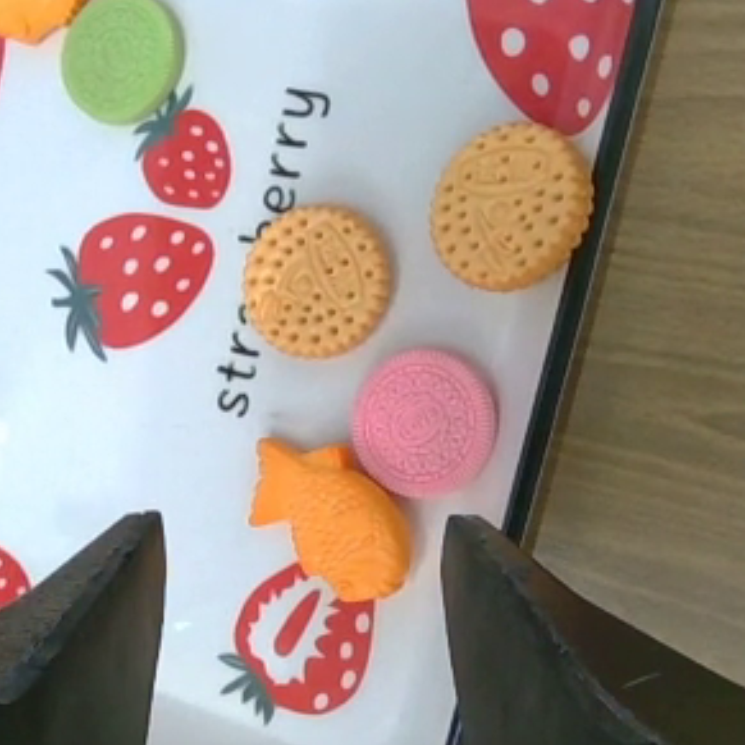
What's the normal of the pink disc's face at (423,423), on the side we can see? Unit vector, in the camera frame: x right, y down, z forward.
(-0.36, -0.08, -0.93)
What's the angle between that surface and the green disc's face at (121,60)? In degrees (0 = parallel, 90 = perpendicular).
6 degrees
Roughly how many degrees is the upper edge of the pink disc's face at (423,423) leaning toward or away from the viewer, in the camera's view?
away by 2 degrees
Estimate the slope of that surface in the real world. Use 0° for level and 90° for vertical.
3 degrees
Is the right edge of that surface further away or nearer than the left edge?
nearer
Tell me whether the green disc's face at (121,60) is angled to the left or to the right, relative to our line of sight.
left
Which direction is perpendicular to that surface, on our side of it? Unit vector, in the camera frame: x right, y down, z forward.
(-0.29, 0.00, -0.96)
